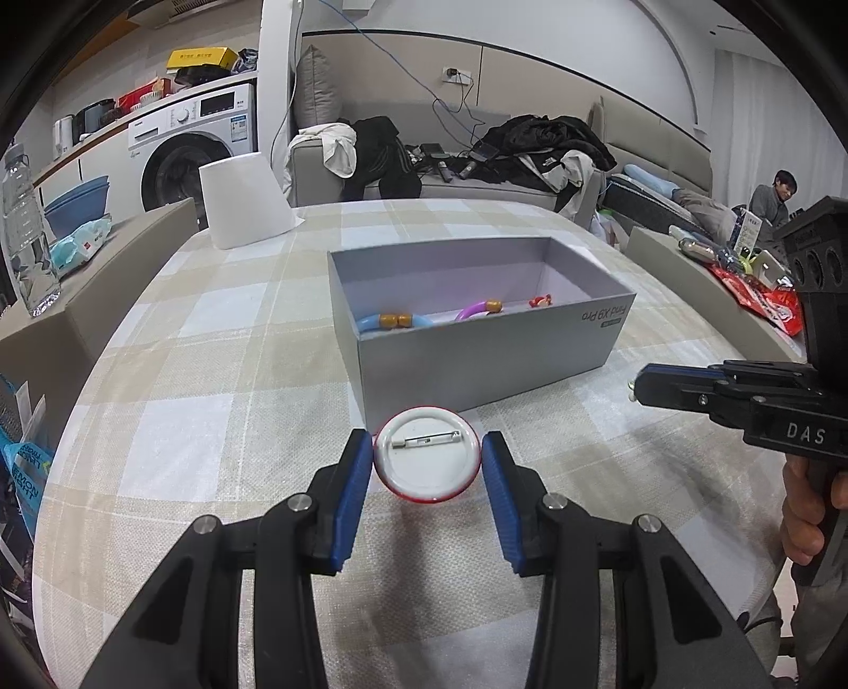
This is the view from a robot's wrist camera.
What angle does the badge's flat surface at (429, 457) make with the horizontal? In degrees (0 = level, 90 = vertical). 10 degrees
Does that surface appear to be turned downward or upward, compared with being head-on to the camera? up
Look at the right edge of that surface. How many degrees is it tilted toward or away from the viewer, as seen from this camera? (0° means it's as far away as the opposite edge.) 1 degree toward
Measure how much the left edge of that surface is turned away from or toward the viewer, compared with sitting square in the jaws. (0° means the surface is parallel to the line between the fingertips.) 2 degrees away
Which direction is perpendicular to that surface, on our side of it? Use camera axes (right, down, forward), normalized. (-0.02, -0.68, -0.73)
